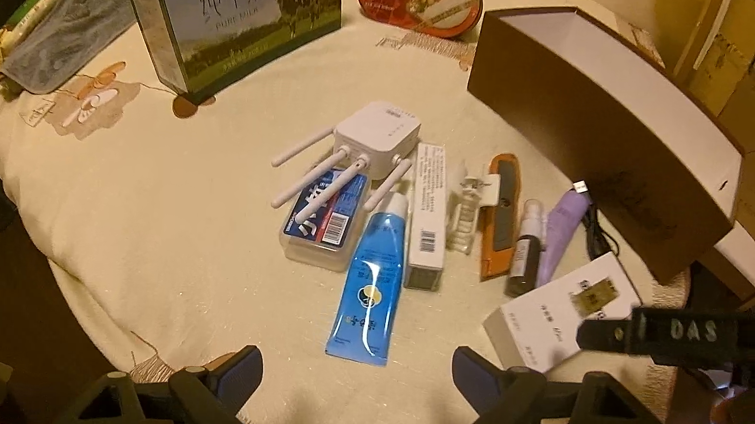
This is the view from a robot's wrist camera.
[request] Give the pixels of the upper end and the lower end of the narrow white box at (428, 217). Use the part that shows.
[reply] (431, 143) and (423, 290)
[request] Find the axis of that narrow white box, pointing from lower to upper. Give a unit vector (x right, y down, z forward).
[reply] [0.12, -0.82, 0.56]
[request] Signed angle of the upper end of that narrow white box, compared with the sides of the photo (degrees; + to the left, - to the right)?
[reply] -3
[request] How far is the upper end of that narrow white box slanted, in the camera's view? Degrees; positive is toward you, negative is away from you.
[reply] -36
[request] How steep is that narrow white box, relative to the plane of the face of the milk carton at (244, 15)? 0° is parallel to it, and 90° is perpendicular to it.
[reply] 33 degrees.
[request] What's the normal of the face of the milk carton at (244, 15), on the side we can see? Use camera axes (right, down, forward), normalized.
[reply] [0.77, 0.54, -0.34]
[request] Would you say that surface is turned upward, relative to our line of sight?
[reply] No.
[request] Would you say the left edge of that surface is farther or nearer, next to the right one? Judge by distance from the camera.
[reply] Nearer.
